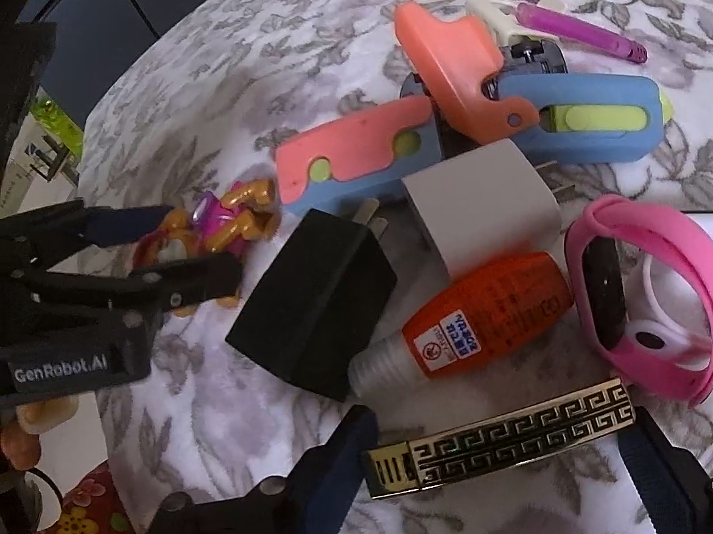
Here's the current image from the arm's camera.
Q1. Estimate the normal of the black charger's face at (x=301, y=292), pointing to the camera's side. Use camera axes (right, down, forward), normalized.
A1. x=-0.29, y=-0.48, z=-0.83

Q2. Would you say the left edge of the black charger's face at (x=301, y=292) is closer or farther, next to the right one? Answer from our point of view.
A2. farther

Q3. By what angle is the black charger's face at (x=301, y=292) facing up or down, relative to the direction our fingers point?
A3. up by 38 degrees

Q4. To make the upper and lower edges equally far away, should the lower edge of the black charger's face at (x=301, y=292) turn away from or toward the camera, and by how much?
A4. turn it away from the camera by 28 degrees

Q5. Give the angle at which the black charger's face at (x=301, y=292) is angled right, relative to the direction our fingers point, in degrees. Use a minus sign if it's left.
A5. 2

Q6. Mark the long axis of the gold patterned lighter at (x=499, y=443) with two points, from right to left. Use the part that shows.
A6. (x=629, y=398) and (x=365, y=477)

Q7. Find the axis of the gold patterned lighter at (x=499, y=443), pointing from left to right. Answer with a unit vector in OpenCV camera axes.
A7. x=0.93, y=-0.28, z=-0.23

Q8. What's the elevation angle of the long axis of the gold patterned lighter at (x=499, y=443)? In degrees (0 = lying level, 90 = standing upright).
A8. 1 degree

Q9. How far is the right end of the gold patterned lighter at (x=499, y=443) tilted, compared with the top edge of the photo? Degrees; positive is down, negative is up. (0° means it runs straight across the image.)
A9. -17

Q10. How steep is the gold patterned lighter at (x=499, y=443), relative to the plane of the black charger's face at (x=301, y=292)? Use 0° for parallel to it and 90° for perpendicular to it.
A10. 3 degrees

